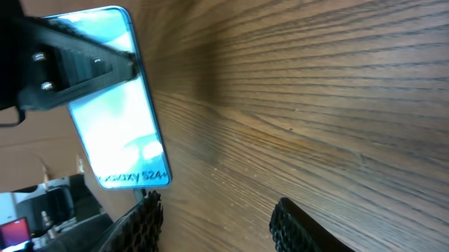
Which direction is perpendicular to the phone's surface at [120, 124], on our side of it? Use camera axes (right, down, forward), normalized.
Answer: (-0.09, 0.39, -0.92)
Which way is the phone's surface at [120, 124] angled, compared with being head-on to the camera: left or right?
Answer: left
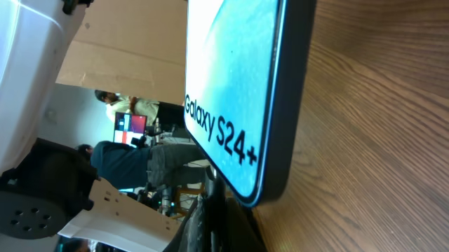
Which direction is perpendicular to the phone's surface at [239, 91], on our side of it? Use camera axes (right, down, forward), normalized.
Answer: (-0.92, 0.00, -0.38)
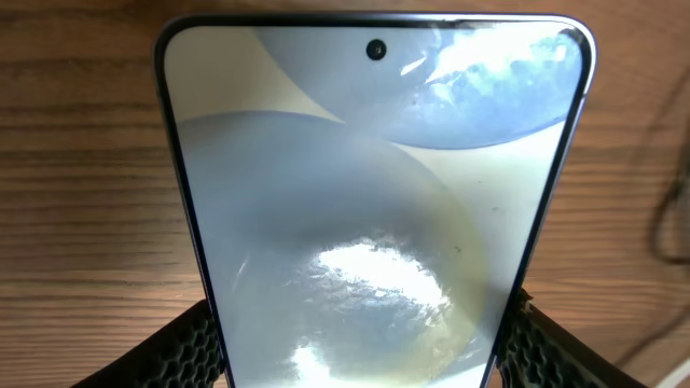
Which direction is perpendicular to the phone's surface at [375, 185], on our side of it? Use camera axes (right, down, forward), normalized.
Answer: (0.03, 0.45, -0.89)
